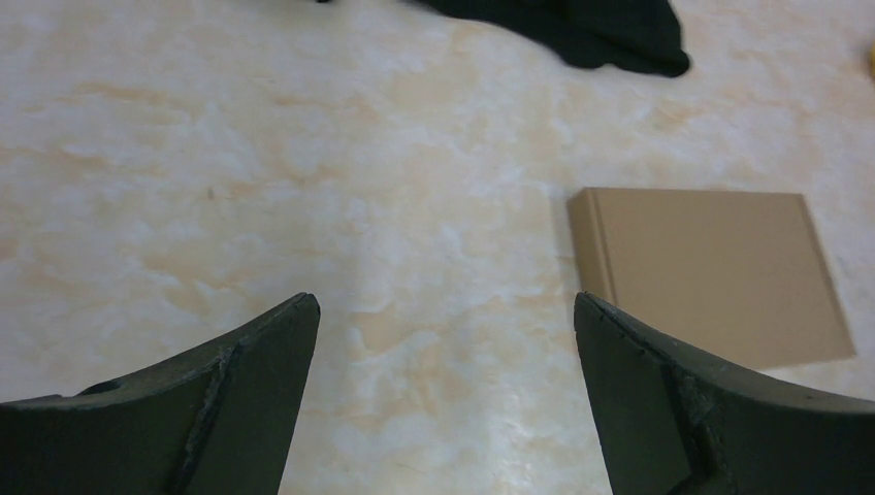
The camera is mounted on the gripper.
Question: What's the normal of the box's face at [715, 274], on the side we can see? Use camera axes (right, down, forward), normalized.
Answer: (0.23, -0.28, -0.93)

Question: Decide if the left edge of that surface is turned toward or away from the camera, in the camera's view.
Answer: Toward the camera

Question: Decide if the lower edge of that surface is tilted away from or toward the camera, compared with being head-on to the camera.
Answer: Toward the camera

